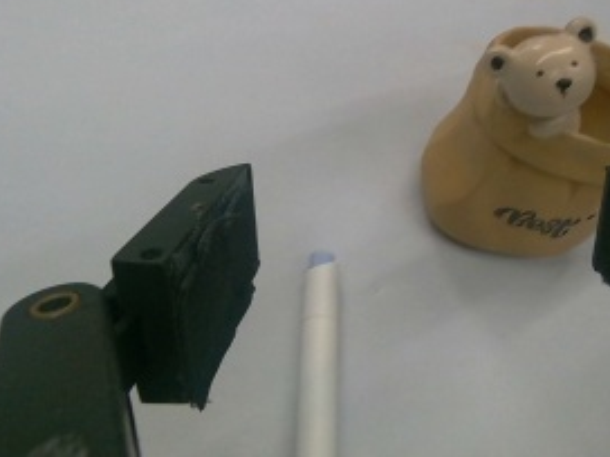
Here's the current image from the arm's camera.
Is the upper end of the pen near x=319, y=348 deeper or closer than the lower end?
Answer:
Deeper
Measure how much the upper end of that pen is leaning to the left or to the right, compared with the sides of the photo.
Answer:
2° right
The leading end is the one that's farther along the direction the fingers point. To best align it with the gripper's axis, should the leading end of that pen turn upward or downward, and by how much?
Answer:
Turn it 37° down
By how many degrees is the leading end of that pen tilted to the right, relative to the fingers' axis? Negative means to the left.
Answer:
-2
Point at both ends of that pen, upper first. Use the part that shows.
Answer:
x=323, y=251 and x=314, y=456
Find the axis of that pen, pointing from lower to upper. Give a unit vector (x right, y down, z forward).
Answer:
x=0.05, y=-0.86, z=0.51
